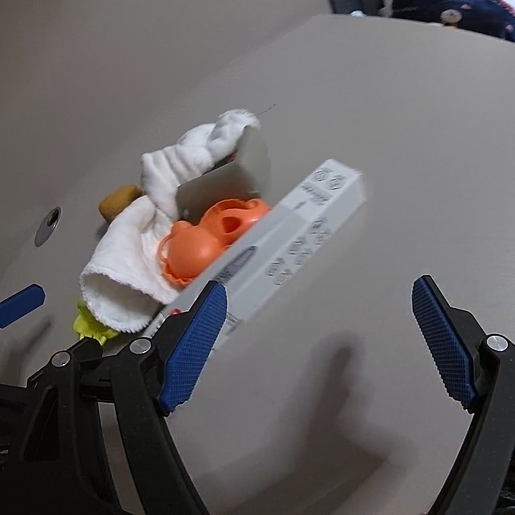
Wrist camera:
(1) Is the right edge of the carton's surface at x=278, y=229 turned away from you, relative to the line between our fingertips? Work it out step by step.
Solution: Normal (right, down, forward): (-0.36, -0.48, -0.80)
Line between the fingertips: (0.98, 0.02, -0.20)
Result: No.
